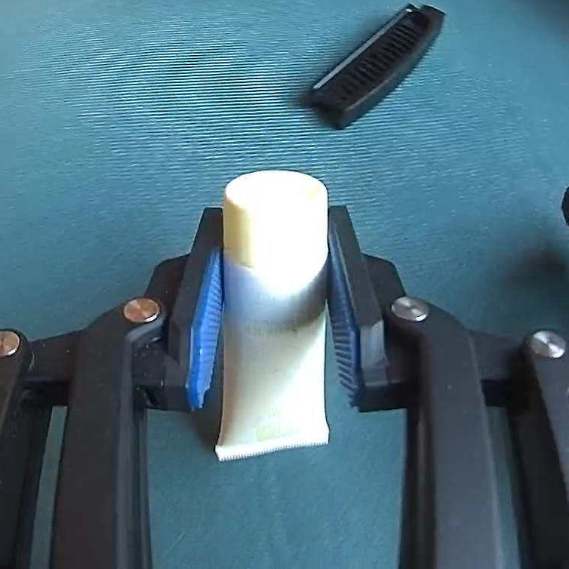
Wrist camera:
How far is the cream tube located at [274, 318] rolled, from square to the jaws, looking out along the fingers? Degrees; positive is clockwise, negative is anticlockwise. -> 0
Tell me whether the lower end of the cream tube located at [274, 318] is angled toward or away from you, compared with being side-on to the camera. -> Away
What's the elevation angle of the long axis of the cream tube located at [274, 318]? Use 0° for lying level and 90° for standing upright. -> 56°
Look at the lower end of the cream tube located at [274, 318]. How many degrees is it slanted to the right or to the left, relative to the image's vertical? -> Left by 1°
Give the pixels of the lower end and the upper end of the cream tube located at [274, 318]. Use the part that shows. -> [271, 463] and [276, 170]
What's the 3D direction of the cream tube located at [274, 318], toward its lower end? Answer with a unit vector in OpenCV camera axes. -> [-0.02, 0.83, 0.55]
